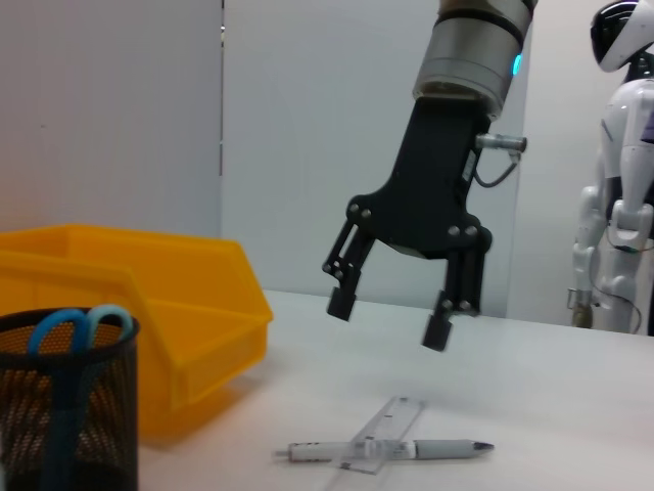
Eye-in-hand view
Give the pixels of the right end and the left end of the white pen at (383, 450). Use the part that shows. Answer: (494, 449) and (275, 453)
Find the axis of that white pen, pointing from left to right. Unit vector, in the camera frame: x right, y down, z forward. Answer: x=0.99, y=0.02, z=0.13
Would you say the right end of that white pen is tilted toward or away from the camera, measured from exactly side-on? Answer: Away from the camera
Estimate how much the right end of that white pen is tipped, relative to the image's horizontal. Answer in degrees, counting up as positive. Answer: 1
